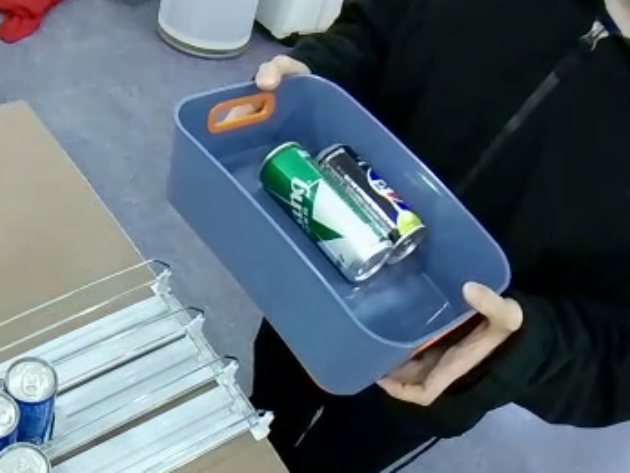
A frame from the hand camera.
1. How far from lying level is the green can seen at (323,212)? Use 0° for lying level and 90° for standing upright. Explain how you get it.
Ends: lower (374,272); upper (270,153)
Axis, upper to lower (right, down, forward): [0.62, 0.73, -0.30]
Up: [0.33, -0.63, -0.70]
Result: 3°
